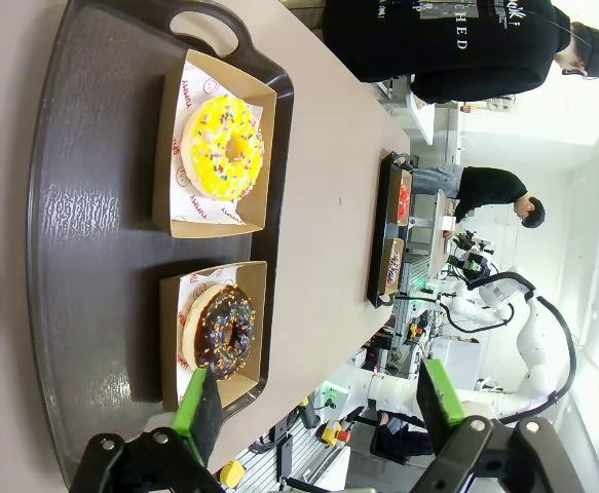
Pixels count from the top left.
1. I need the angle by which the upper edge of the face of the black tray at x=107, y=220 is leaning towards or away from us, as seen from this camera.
Towards us by 6 deg.
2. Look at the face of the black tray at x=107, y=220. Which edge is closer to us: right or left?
The left edge.
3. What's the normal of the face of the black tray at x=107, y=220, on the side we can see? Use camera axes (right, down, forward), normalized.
[0.87, 0.13, -0.47]
